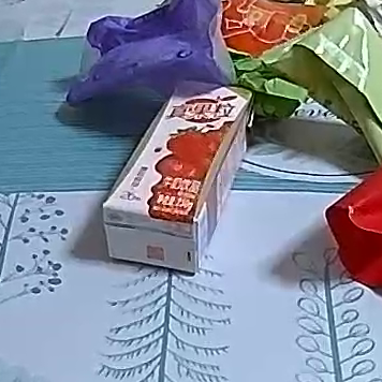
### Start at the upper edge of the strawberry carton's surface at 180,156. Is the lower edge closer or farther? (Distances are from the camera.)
closer

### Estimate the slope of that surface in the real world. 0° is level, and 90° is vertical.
1 degree

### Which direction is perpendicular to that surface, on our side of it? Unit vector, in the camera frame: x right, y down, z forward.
x=-0.03, y=-0.77, z=-0.63

